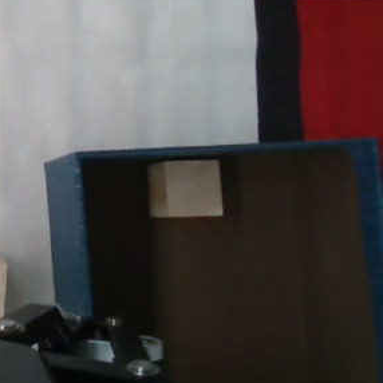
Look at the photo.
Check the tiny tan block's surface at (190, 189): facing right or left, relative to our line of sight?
Right.

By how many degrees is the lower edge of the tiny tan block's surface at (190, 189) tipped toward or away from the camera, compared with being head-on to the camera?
Toward the camera by 1 degree.

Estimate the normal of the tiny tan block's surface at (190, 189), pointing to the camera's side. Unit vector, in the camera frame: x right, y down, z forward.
(0.39, -0.01, -0.92)

